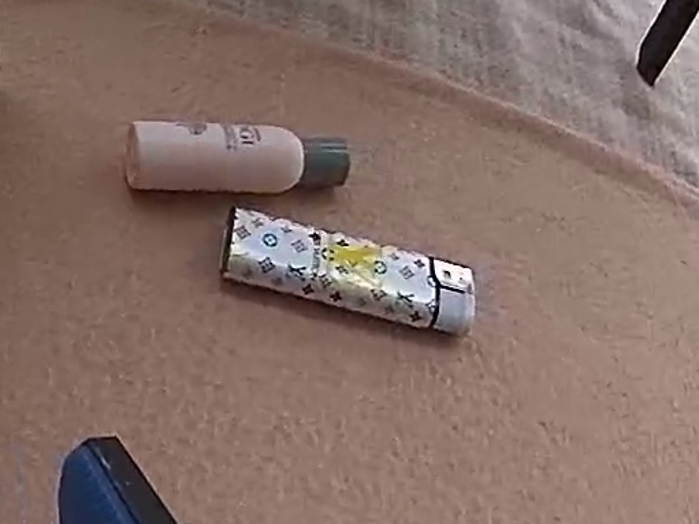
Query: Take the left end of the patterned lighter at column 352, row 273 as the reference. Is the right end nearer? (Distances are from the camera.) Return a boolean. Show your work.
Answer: Ends: right column 476, row 308; left column 225, row 239
Axis, left to right (right, down, forward): x=0.94, y=0.24, z=0.24
Result: False
